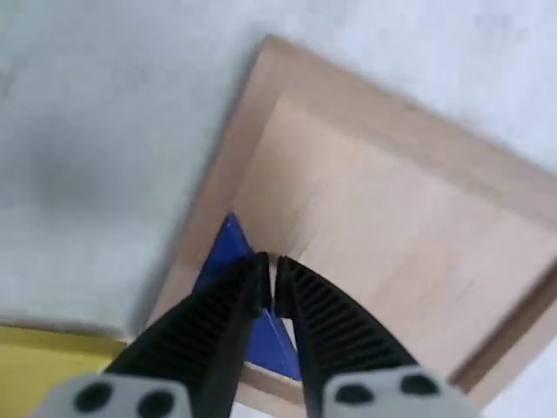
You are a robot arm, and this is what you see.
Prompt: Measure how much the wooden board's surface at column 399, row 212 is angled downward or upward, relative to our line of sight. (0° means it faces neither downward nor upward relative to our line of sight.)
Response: 24° down

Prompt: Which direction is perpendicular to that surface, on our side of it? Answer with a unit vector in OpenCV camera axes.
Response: (-0.06, 0.39, -0.92)

